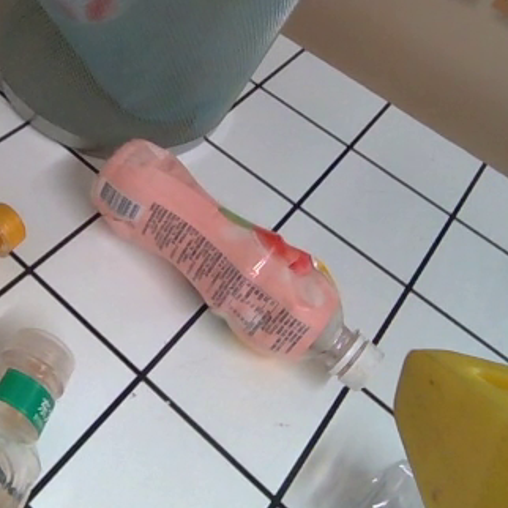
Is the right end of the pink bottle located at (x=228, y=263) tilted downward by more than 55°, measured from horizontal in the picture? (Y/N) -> N
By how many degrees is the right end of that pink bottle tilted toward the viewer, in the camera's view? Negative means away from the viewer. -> 5
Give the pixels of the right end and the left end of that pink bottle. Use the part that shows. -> (x=371, y=374) and (x=103, y=165)
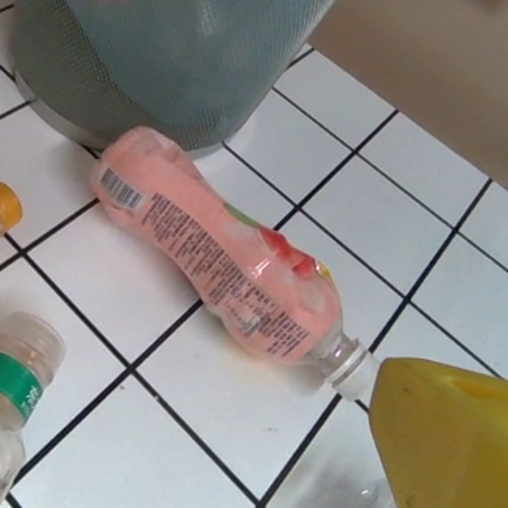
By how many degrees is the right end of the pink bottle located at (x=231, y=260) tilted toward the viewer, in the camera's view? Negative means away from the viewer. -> 2
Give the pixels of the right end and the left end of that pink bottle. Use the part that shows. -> (x=366, y=395) and (x=113, y=143)
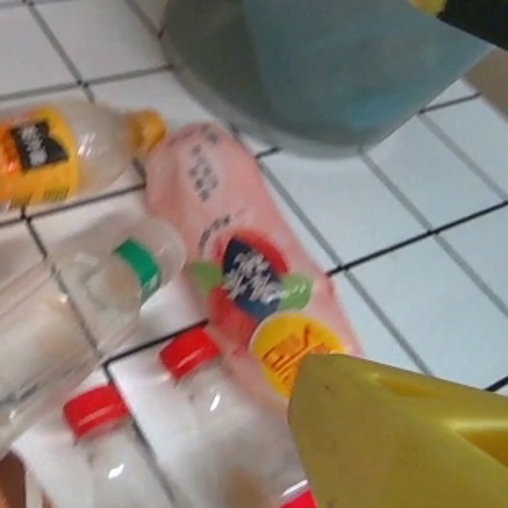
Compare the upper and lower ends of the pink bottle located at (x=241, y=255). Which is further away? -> Upper
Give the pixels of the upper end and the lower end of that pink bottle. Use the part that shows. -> (x=178, y=130) and (x=312, y=396)
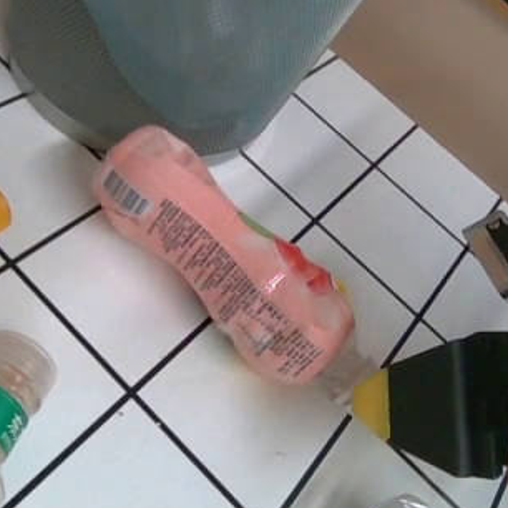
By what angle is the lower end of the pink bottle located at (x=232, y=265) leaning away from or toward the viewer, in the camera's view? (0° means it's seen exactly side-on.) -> 6° toward
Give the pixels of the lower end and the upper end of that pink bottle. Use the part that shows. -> (x=353, y=392) and (x=117, y=143)
